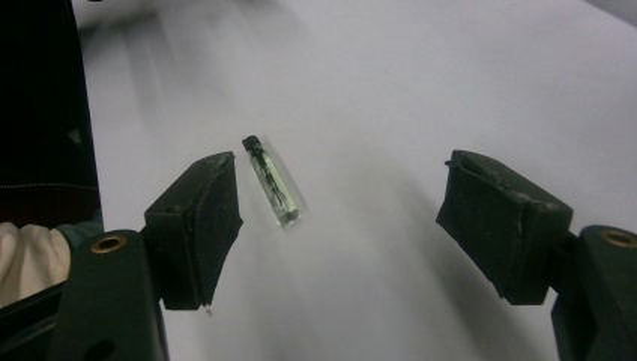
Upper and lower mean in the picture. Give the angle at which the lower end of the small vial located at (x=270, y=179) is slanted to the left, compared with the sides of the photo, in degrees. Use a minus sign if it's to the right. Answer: -27
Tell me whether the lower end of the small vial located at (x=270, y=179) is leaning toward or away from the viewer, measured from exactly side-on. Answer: toward
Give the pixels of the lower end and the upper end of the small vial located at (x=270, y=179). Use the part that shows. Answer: (x=291, y=221) and (x=248, y=136)
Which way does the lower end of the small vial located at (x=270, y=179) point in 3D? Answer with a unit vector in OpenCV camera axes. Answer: [0.46, 0.79, -0.40]
